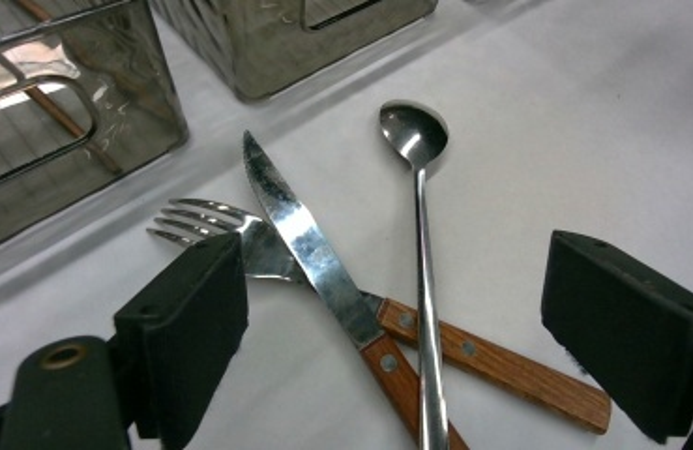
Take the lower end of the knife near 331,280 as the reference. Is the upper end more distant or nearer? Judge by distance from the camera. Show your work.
Ends: upper 237,137; lower 431,430
Axis, lower to upper (right, down, forward): (-0.55, -0.78, 0.30)
Result: More distant.
